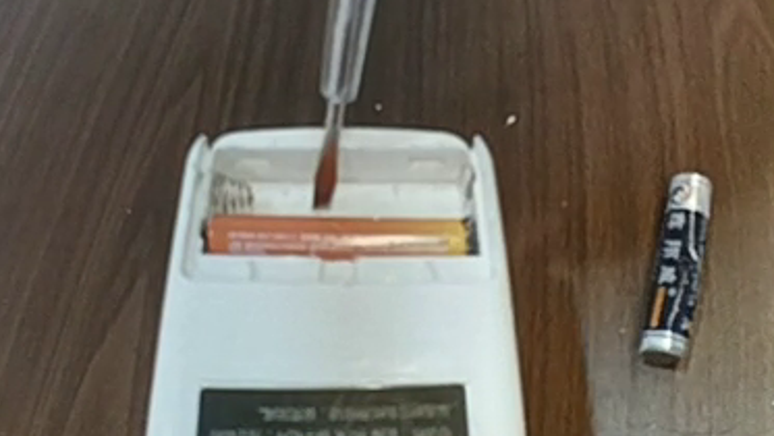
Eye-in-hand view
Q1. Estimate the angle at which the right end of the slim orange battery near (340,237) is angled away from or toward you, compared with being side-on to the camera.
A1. 0 degrees

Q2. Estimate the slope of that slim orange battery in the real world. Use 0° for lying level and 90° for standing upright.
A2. 26 degrees

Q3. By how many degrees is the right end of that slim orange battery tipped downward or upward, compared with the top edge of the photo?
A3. downward by 2 degrees

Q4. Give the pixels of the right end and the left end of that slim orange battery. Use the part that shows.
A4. (474,240) and (206,232)

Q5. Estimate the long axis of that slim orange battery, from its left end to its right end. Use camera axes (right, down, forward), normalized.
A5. x=1.00, y=0.03, z=0.06

